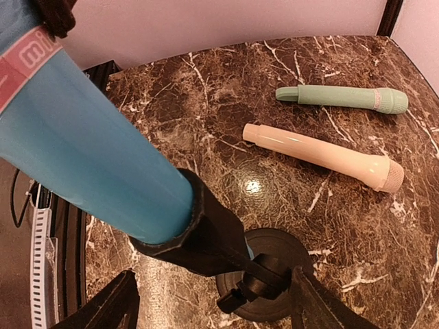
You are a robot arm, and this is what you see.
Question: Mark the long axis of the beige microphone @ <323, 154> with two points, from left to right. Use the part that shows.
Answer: <243, 129> and <402, 183>

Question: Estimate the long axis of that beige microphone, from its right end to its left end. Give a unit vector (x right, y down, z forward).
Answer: (-0.88, -0.31, 0.36)

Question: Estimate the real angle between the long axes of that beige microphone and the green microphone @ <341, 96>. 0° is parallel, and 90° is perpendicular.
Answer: 18 degrees

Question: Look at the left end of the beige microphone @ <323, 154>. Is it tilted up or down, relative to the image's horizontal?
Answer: Up

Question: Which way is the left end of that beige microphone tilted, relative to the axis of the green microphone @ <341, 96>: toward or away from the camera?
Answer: Away

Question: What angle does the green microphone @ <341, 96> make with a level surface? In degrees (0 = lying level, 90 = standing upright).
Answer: 5 degrees

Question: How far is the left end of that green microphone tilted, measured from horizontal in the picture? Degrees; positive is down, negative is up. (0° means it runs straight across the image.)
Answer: -4

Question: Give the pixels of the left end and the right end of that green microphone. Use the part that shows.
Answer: <276, 93> and <407, 103>

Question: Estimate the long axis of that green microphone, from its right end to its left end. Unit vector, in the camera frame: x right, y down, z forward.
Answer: (-0.97, -0.04, 0.24)

